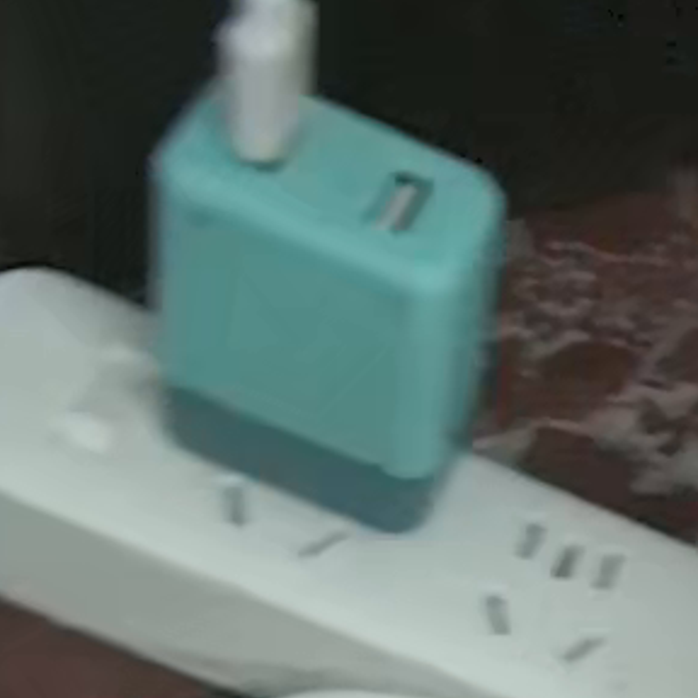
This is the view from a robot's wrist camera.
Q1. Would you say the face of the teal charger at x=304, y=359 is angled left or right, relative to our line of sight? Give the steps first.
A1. Normal (right, down, forward): [-0.37, 0.58, -0.72]
Result: Left.

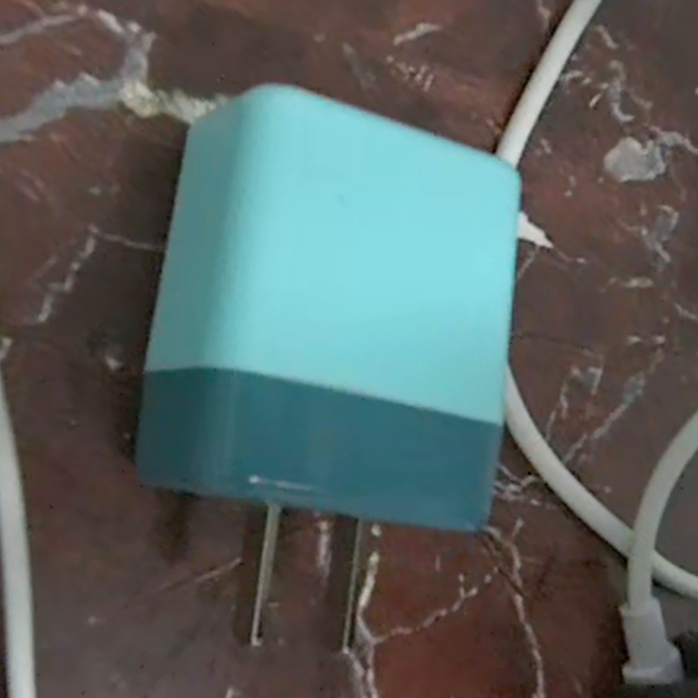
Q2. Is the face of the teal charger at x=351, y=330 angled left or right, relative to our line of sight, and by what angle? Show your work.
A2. Normal (right, down, forward): [0.50, -0.06, -0.86]
Result: 31 degrees right.

